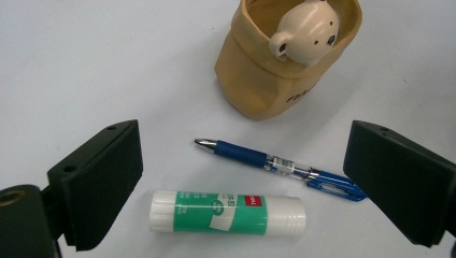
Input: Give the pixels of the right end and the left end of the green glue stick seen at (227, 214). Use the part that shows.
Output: (305, 217) and (150, 211)
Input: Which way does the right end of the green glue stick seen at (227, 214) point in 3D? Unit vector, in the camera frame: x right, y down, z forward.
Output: (0.99, 0.08, 0.11)
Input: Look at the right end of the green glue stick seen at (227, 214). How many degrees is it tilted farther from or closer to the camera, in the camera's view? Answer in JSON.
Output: {"direction": "farther", "degrees": 8}
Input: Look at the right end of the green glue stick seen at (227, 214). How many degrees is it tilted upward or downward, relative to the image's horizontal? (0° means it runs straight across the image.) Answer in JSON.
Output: {"direction": "down", "degrees": 2}
